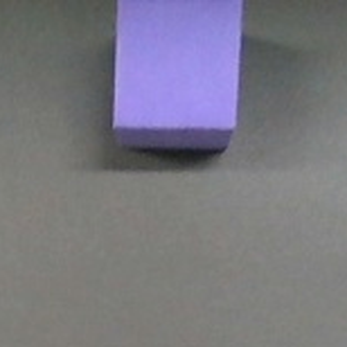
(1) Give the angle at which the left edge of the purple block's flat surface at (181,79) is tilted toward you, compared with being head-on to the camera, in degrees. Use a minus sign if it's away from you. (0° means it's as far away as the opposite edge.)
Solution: 0
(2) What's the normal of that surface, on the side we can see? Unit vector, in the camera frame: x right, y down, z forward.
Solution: x=-0.01, y=-0.07, z=-1.00
